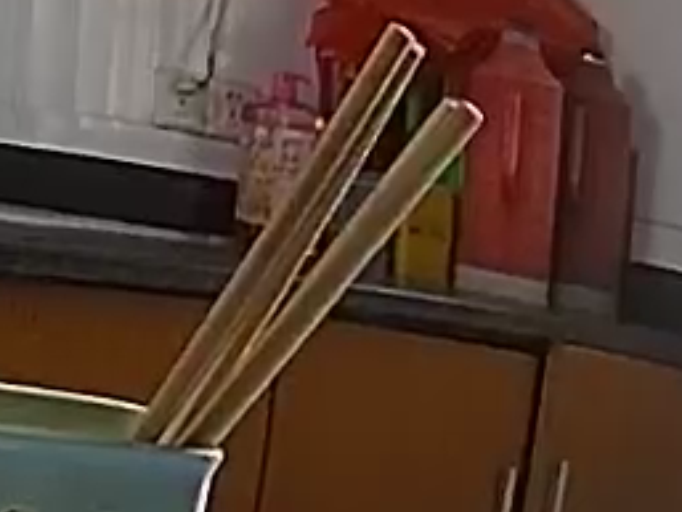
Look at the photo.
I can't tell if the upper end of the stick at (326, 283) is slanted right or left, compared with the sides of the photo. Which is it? right
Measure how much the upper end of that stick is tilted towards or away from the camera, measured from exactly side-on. towards the camera by 7 deg
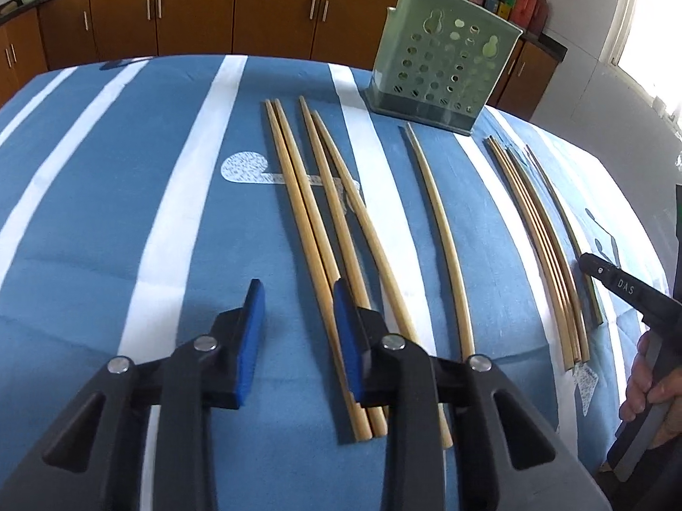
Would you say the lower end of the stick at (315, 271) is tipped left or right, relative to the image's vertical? right
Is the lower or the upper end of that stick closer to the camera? the lower end
